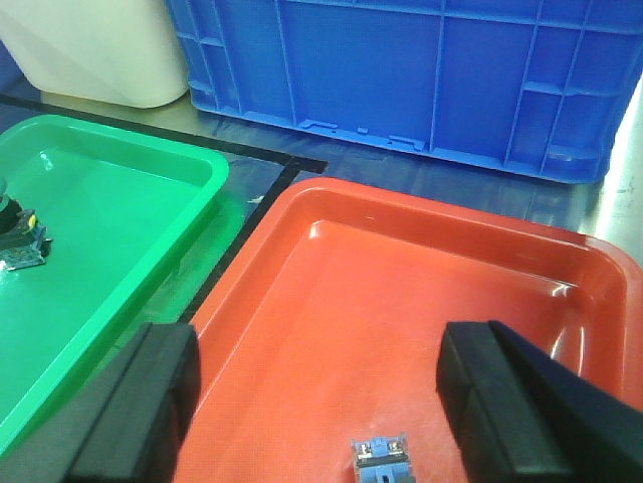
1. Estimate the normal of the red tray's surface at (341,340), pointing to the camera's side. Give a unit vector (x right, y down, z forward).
(-0.10, -0.65, -0.75)
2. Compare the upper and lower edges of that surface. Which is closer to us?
the lower edge
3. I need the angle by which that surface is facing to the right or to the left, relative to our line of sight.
to the left by 4 deg
